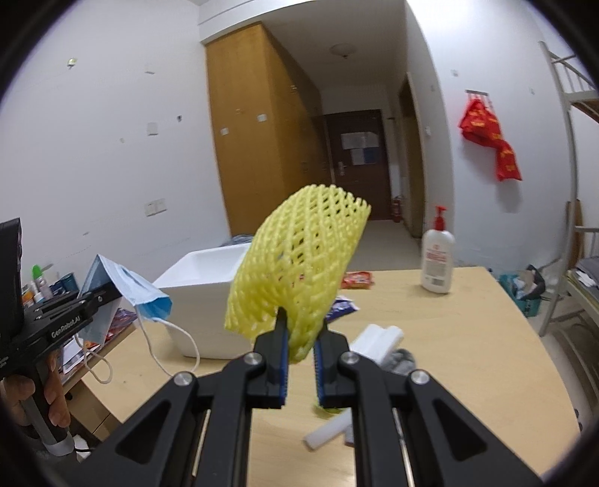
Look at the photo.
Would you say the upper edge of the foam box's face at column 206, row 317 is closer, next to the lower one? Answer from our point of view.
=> yep
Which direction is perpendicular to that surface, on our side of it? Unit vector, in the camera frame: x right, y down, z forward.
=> (-0.05, 0.31, -0.95)
